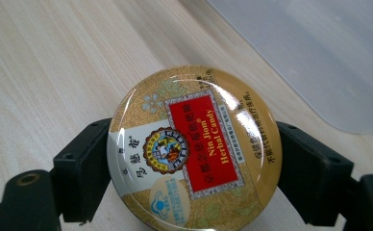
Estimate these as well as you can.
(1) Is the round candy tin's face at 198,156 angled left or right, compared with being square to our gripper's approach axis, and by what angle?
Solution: 0 degrees
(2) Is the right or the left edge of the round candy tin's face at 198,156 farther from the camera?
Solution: the right edge
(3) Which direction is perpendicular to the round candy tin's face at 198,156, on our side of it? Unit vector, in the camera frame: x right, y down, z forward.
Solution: [0.09, -0.27, -0.96]
